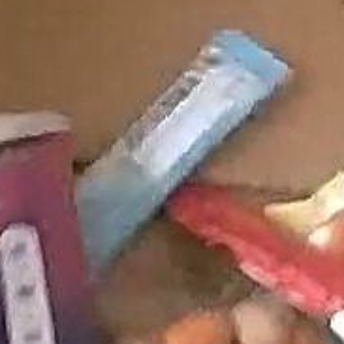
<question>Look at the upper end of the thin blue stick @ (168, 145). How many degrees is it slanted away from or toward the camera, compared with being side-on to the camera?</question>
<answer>42 degrees away</answer>
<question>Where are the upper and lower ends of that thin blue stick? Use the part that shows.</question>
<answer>(266, 43) and (68, 247)</answer>
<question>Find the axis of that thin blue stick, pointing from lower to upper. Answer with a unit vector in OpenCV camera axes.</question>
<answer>[0.53, -0.54, 0.65]</answer>
